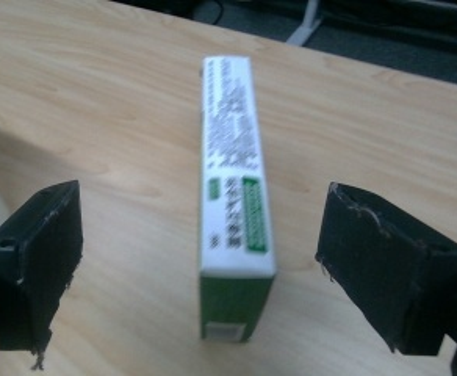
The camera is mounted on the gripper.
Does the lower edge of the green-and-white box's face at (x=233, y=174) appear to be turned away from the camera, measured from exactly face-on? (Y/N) N
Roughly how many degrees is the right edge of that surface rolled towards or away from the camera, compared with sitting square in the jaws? towards by 4 degrees
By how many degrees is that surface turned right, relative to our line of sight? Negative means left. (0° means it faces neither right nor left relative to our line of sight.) 6
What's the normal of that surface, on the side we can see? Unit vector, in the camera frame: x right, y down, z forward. [0.07, -0.61, -0.79]
